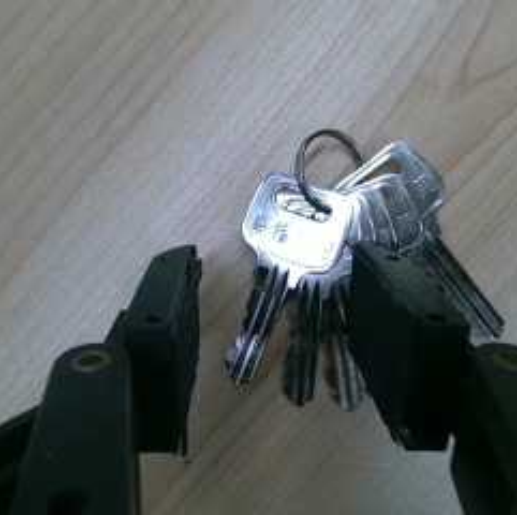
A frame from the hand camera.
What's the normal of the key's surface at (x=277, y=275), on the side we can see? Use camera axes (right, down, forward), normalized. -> x=-0.04, y=0.02, z=-1.00
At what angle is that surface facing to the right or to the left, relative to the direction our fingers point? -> 7° left
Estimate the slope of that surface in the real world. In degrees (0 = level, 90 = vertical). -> 3°
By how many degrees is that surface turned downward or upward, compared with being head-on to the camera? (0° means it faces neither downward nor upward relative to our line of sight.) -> 3° down
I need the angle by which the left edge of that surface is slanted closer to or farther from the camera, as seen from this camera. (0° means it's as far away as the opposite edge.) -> 0°
